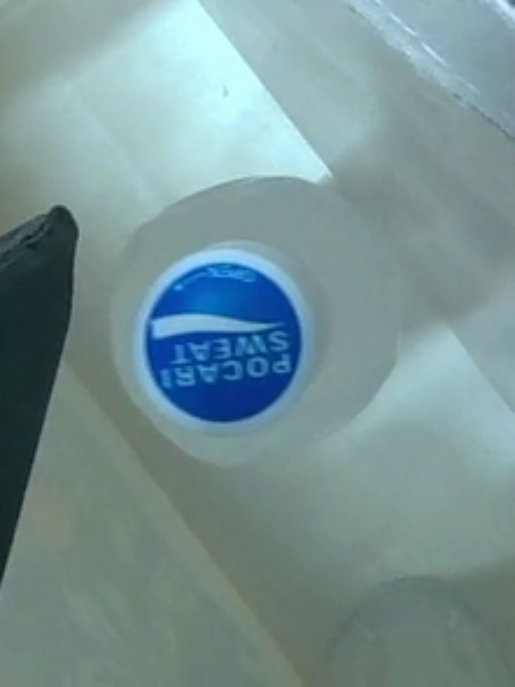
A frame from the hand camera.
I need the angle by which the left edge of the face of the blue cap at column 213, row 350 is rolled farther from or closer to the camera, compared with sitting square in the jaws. 2° closer.
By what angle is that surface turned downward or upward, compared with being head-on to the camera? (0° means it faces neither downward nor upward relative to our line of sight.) 3° down.
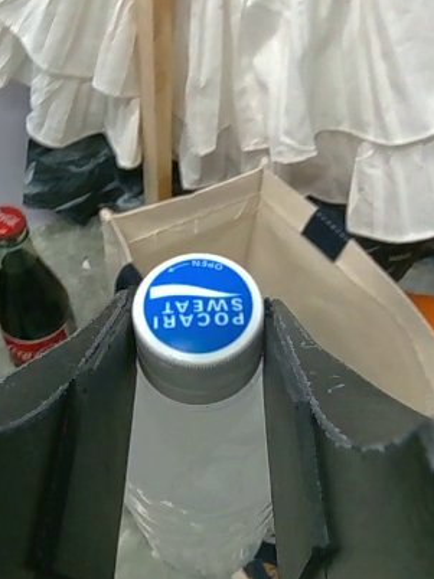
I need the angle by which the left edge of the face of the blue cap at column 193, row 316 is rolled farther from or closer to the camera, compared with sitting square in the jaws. 1° closer.
